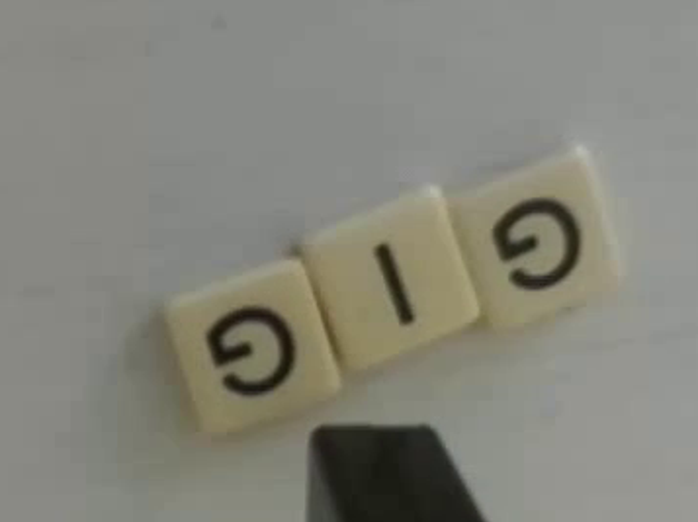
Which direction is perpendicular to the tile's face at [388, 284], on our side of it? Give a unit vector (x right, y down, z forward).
(0.24, 0.23, -0.94)
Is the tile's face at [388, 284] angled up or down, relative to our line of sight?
Down.
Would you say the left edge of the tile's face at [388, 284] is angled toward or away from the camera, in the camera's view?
Toward.
